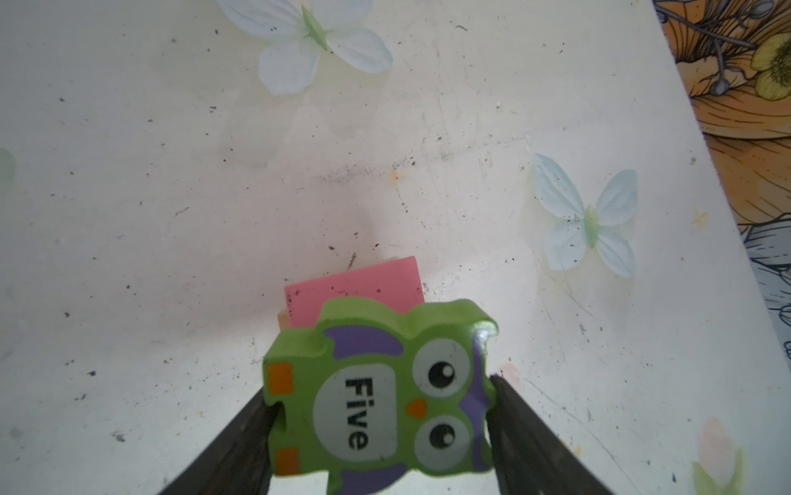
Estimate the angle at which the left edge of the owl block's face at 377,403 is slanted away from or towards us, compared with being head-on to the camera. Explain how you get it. Normal (right, down, forward): x=0.11, y=0.15, z=-0.98
Result: 4° towards
